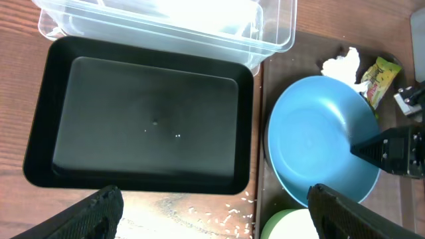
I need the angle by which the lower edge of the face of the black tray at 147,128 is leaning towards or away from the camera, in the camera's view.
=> Towards the camera by 6 degrees
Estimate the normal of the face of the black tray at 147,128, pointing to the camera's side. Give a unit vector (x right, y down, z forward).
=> x=0.21, y=-0.15, z=-0.97
